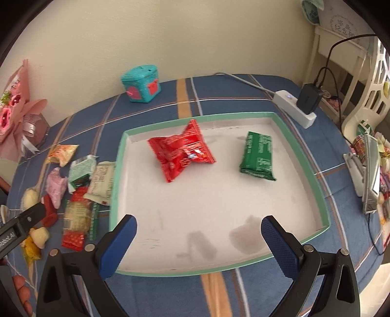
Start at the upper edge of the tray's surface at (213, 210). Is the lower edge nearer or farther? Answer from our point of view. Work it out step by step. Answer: Normal (right, down, forward): [-0.07, -0.58, -0.81]
Result: Nearer.
